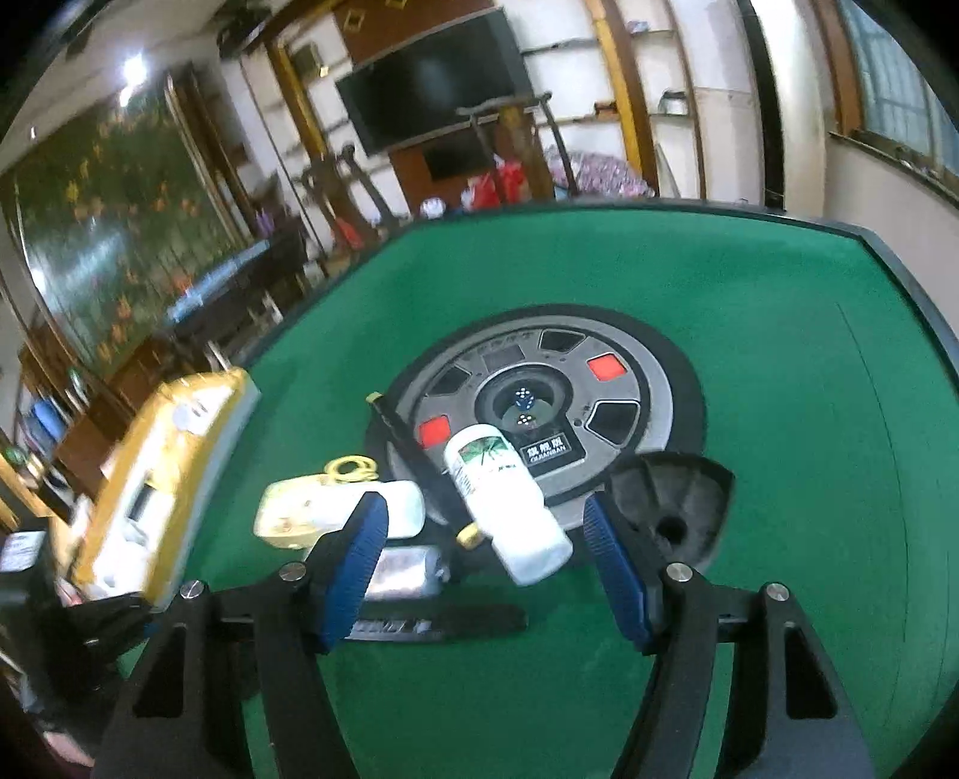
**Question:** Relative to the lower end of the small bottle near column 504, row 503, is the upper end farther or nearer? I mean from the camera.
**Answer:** farther

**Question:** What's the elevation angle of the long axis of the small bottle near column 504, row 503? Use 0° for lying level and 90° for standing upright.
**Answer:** 8 degrees

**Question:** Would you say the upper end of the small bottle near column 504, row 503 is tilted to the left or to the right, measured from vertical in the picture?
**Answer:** to the left

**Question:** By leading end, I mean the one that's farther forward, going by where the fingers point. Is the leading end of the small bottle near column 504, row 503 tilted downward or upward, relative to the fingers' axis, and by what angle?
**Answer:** 32 degrees upward

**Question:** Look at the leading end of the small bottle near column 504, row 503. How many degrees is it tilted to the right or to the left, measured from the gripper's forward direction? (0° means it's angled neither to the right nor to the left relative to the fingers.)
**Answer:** 28 degrees to the left

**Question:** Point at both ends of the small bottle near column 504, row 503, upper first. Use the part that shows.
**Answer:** column 463, row 429 and column 546, row 577

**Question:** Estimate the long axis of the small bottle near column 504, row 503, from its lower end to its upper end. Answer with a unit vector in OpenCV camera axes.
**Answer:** (-0.40, -0.63, 0.67)

